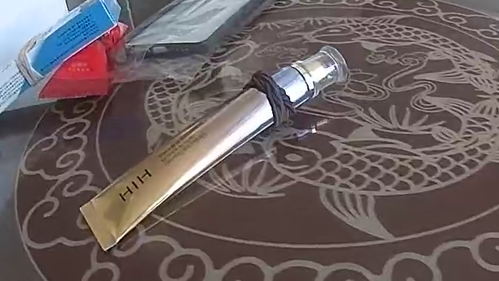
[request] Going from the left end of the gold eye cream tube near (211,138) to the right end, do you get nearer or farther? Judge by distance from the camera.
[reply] farther
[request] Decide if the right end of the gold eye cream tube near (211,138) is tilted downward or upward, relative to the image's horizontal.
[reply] up
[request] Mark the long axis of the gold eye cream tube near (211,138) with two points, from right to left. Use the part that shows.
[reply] (342,56) and (91,233)
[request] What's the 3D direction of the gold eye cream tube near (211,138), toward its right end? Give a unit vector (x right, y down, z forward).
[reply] [0.79, -0.54, 0.28]
